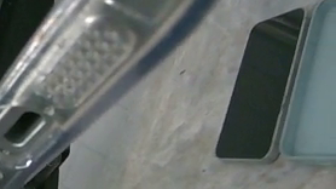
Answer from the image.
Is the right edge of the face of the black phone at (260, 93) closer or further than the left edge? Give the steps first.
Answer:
Normal (right, down, forward): [-0.80, -0.43, -0.42]
Result: closer
